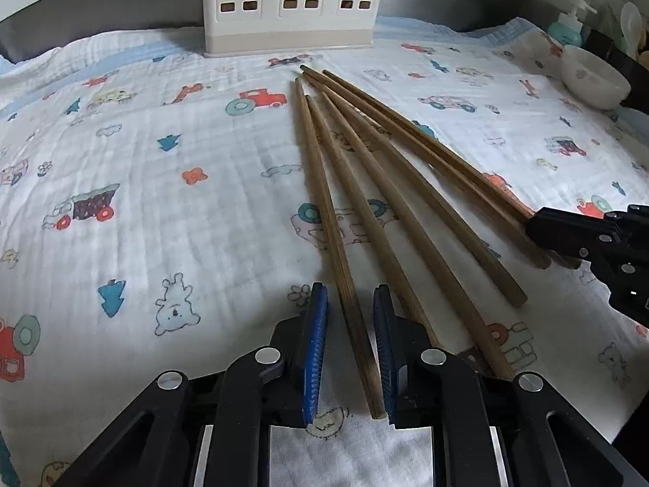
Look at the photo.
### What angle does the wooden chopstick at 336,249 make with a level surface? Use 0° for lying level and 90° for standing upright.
1 deg

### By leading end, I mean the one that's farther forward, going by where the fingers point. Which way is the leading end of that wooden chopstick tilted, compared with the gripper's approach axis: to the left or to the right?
to the left

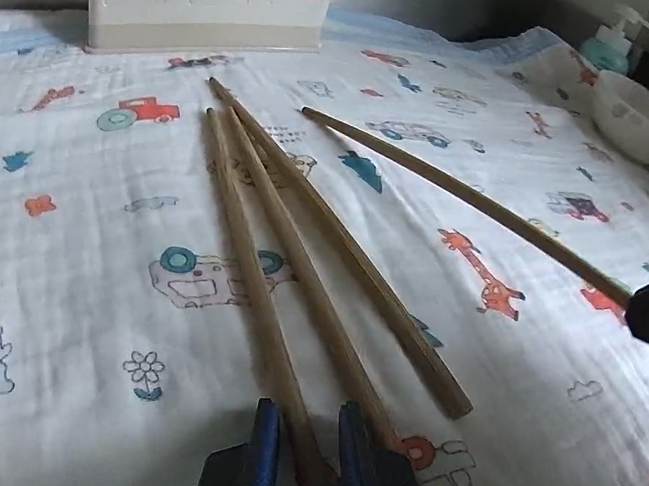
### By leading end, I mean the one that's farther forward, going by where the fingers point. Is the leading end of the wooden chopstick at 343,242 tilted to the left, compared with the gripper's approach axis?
yep

